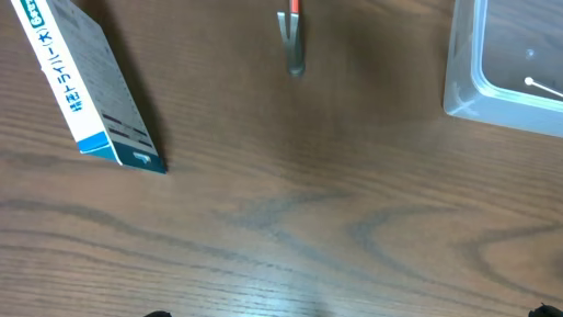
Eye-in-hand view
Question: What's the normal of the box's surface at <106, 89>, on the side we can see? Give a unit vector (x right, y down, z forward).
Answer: [0.90, -0.43, -0.07]

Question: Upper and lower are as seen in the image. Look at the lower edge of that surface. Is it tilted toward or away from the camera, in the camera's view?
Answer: toward the camera

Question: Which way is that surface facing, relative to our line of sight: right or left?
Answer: right

